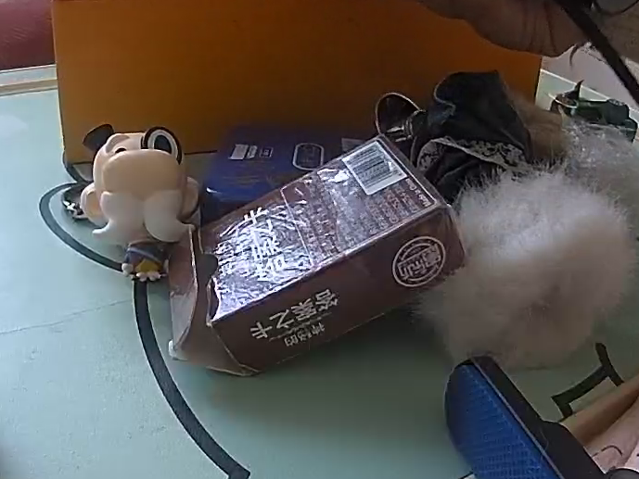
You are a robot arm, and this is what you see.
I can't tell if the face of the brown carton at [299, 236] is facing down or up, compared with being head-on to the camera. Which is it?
Up
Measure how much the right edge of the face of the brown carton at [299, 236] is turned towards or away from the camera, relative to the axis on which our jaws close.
28 degrees towards
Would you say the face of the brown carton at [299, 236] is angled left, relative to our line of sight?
Yes
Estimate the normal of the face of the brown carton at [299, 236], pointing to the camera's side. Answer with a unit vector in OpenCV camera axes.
(-0.35, -0.71, -0.61)
